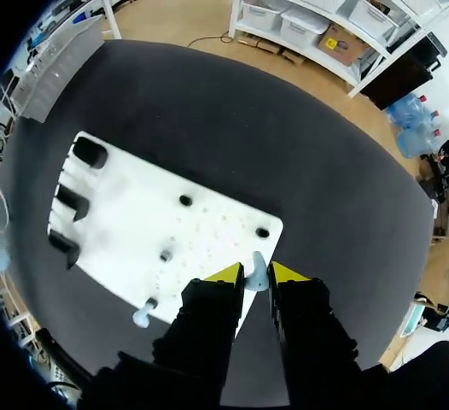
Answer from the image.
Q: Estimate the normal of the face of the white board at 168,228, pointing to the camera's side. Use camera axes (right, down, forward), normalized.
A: [0.01, -0.06, -1.00]
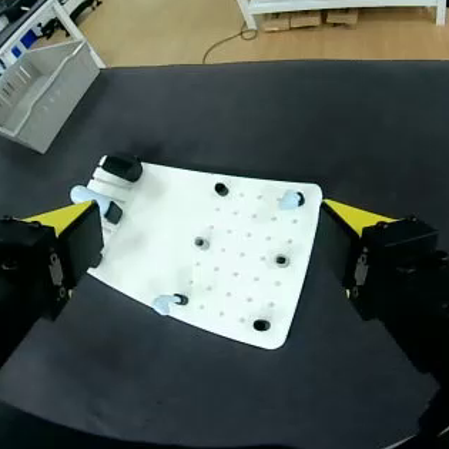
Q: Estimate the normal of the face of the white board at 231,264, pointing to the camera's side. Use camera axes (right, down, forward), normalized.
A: [-0.35, -0.32, -0.88]
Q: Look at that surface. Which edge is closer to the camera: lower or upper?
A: the lower edge
